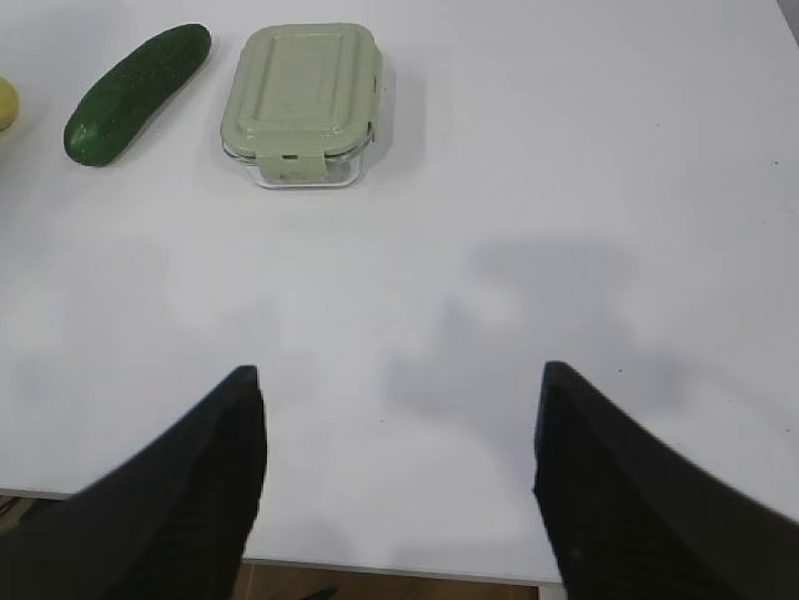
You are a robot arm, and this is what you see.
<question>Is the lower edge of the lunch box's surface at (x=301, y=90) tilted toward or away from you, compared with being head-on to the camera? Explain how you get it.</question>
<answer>Normal (right, down, forward): [-0.05, -0.53, -0.85]
Result: Toward me</answer>
